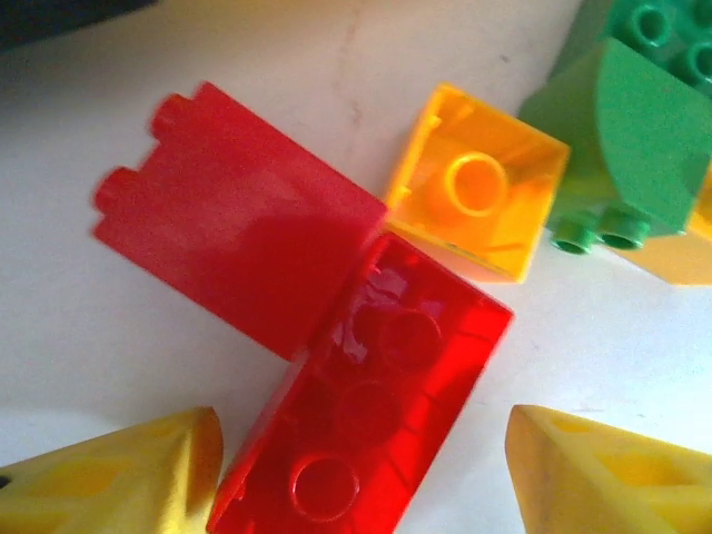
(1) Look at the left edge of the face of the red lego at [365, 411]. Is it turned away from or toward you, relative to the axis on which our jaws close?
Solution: toward
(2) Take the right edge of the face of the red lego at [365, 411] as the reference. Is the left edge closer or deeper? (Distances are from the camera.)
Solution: closer
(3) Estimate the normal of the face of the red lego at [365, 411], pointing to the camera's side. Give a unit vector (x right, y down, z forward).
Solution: x=0.14, y=-0.03, z=-0.99
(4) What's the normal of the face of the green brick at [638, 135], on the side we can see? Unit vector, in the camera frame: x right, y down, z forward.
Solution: x=0.14, y=-0.03, z=-0.99
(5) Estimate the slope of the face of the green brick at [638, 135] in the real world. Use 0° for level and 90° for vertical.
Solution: 1°
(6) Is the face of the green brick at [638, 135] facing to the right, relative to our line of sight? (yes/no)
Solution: yes
